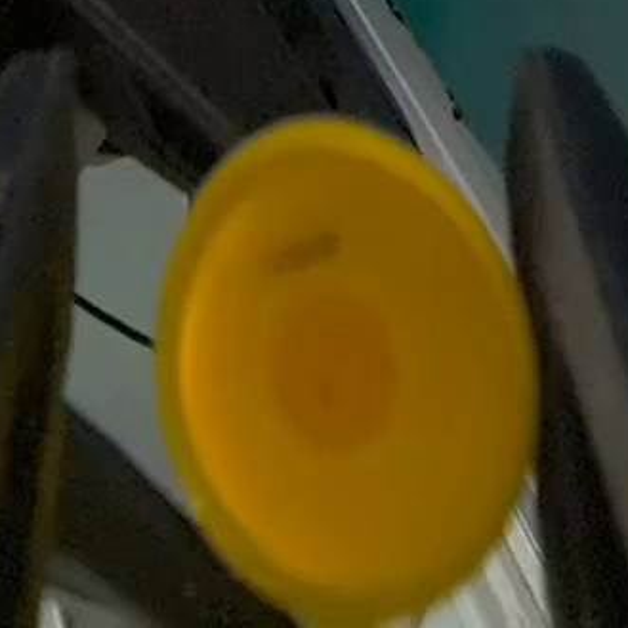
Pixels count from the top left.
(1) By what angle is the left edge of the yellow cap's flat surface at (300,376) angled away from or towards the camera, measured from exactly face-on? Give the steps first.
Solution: Normal (right, down, forward): [-0.05, 0.00, -1.00]
Result: 4 degrees away
